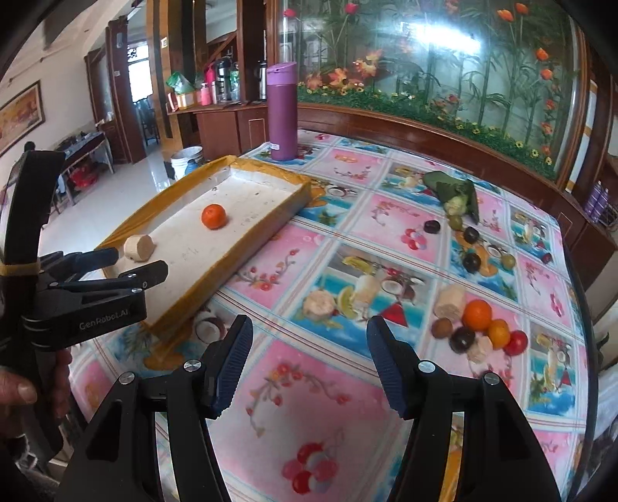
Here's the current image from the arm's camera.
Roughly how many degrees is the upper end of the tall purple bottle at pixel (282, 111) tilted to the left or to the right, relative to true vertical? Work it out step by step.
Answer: Ends: upper (281, 62); lower (284, 160)
Axis, lower to upper (right, down, forward): [0.01, -0.72, -0.69]
Up: [0.02, -0.72, -0.69]
Result: 1 degree to the left
